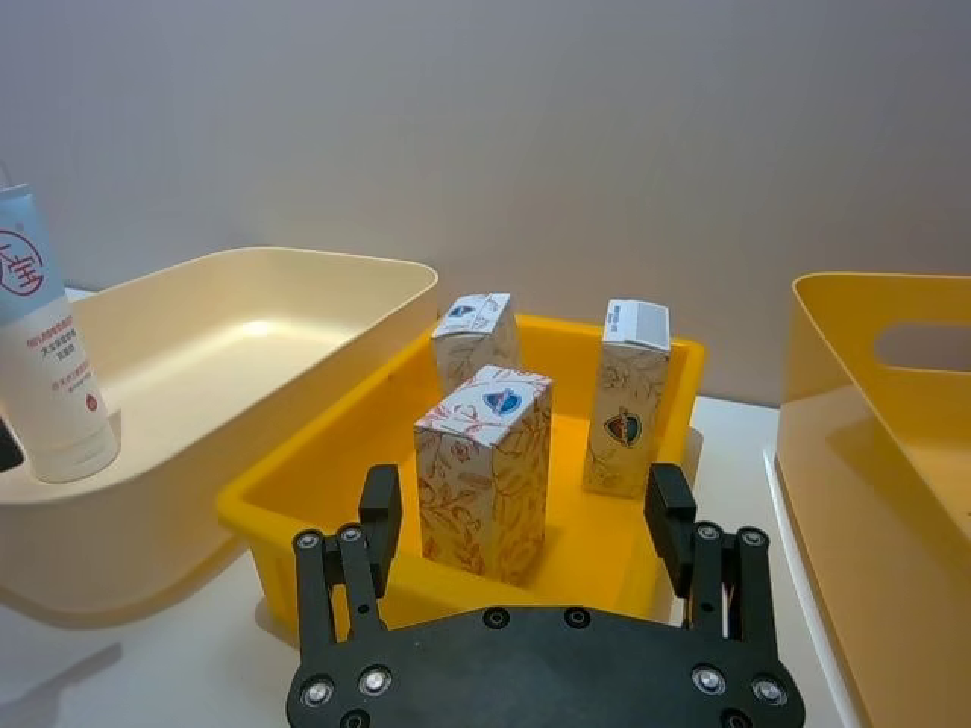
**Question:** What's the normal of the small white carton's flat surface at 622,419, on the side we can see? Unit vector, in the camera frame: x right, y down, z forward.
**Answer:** x=-0.29, y=0.44, z=-0.85

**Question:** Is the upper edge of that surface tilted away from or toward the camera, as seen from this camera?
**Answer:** toward

